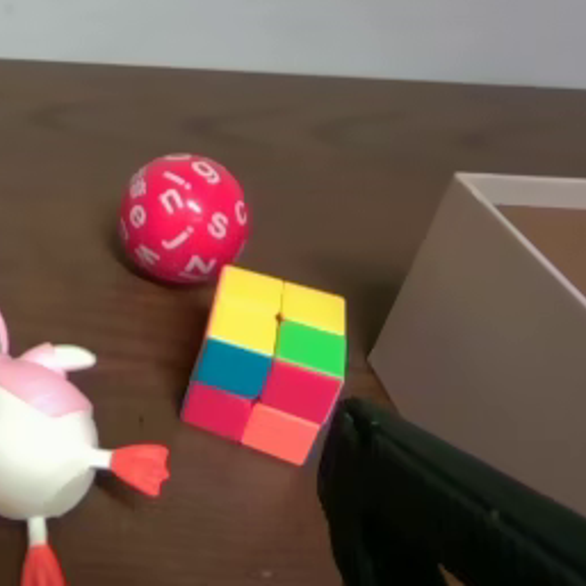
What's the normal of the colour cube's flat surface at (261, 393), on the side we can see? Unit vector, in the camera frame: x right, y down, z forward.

x=-0.06, y=0.59, z=-0.81

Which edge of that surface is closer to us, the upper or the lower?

The upper edge.

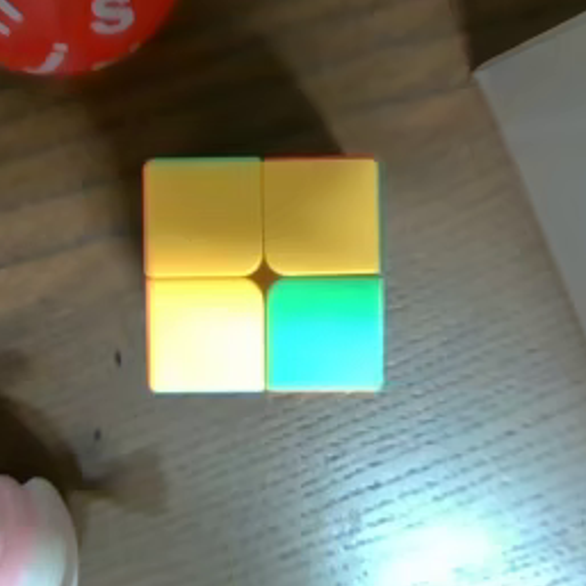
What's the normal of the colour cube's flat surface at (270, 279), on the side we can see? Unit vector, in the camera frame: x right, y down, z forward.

x=0.07, y=0.15, z=-0.99

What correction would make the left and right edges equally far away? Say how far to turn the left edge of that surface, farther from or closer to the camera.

Turn it farther from the camera by 2 degrees.

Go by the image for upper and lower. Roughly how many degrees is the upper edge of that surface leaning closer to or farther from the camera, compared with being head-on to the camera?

Closer to the camera by 8 degrees.

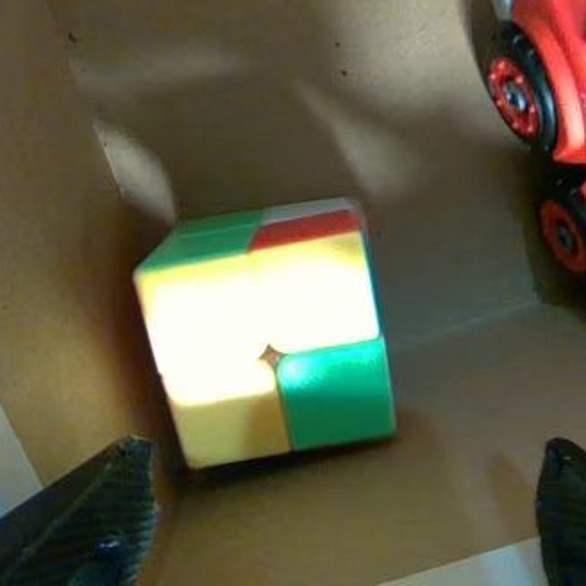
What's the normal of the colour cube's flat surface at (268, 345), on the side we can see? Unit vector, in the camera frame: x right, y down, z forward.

x=0.02, y=0.29, z=-0.96

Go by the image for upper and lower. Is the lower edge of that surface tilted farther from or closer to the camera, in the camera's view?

Farther from the camera.

